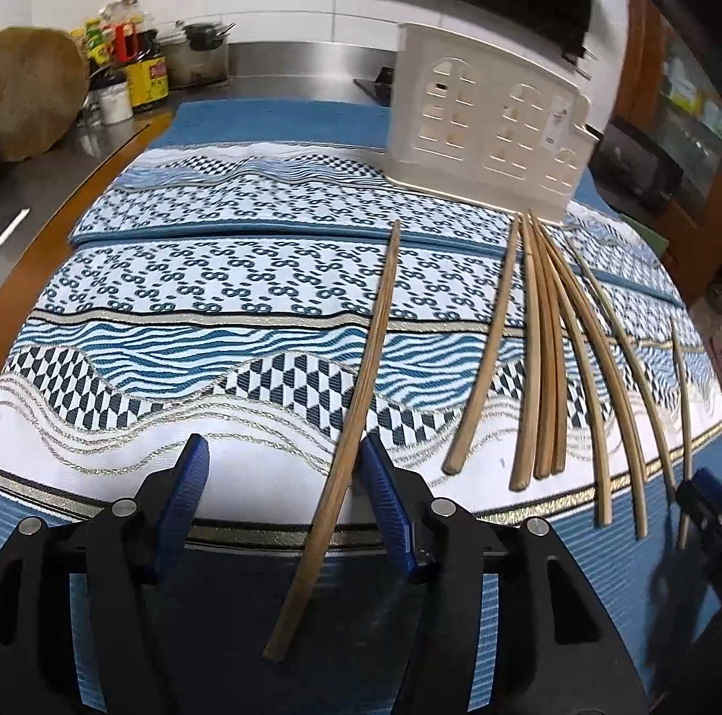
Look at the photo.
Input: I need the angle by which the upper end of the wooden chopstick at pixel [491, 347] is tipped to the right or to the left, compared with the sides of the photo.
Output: 14 deg right
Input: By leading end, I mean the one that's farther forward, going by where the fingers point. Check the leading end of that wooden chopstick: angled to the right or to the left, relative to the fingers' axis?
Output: Right
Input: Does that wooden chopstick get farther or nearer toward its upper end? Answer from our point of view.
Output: Farther
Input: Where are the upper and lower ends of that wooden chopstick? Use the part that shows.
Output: [514, 215] and [449, 474]
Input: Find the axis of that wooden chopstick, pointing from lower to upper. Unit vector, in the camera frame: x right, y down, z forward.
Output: x=0.44, y=-0.71, z=0.55
